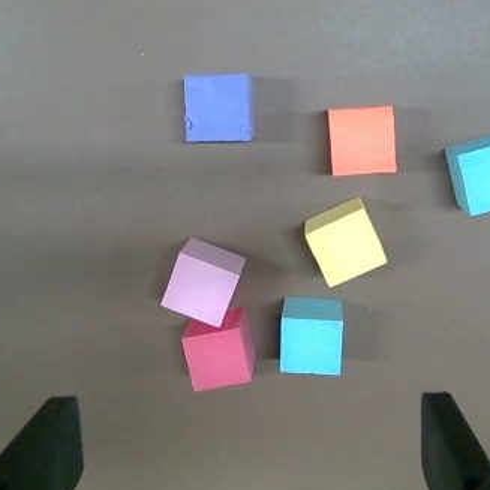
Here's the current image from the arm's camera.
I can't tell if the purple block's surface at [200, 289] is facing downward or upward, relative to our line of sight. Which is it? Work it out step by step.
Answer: Normal (right, down, forward): x=-0.11, y=0.28, z=-0.95
Result: Downward.
